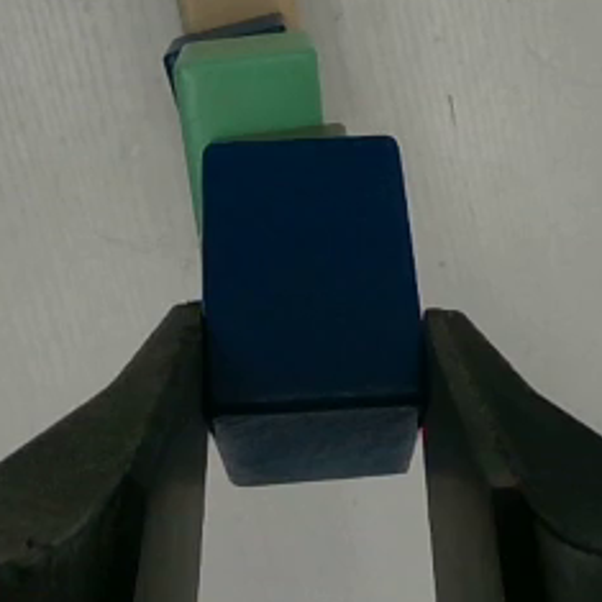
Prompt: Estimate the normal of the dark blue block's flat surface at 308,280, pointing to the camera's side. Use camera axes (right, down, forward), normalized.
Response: [0.01, -0.35, -0.94]

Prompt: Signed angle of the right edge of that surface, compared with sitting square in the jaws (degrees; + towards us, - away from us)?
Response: -3

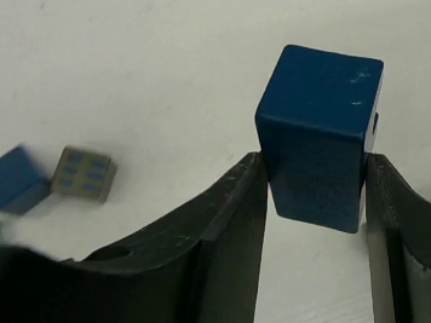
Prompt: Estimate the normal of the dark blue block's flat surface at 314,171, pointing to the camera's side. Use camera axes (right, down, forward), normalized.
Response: [-0.37, 0.84, -0.40]

